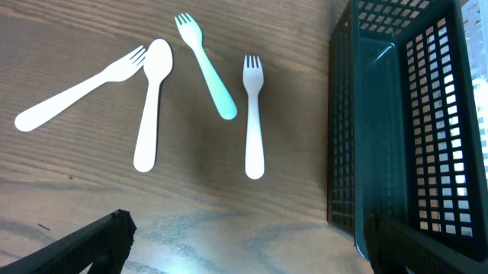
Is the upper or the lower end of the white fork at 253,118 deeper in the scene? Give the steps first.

Ends: upper 251,55; lower 255,179
Axis, lower to upper (right, down, forward): (-0.02, -0.98, 0.21)
Result: upper

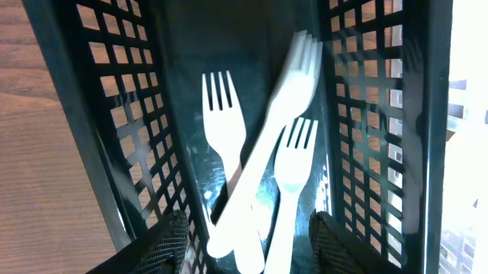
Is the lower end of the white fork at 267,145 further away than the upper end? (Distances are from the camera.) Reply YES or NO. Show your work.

Ends: lower 215,253; upper 319,37
Axis, upper to lower (right, down, forward): (-0.40, 0.88, 0.24)
Result: YES

